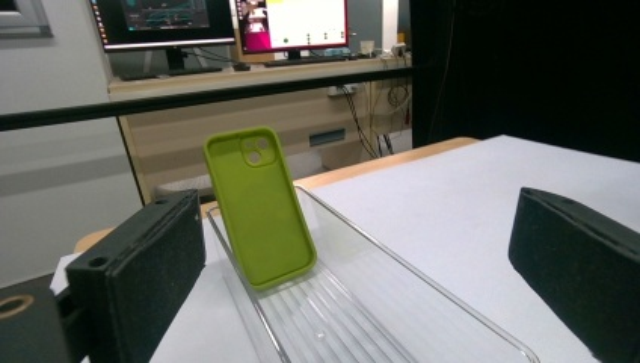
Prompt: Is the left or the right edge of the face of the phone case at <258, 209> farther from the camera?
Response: right

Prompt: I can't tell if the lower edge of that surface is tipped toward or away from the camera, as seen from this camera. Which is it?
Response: toward

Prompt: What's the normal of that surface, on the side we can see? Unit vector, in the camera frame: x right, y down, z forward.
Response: [0.35, -0.26, -0.90]

